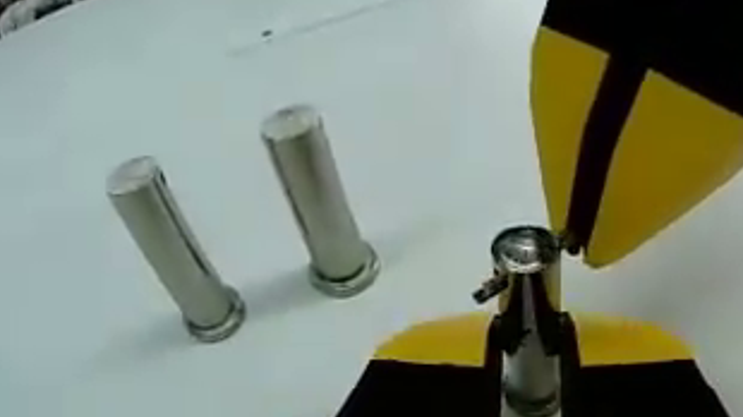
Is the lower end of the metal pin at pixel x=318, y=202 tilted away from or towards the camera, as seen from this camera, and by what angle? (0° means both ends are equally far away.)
away by 38°

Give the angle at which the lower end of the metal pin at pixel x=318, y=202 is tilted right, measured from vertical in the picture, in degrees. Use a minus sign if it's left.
20

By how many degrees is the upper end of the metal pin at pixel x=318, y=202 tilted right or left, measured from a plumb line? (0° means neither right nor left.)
0°

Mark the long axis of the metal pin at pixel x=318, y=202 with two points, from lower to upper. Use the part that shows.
x=355, y=294 and x=287, y=107

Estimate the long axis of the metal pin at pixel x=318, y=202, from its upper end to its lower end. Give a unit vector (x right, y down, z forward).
x=0.21, y=0.75, z=0.63

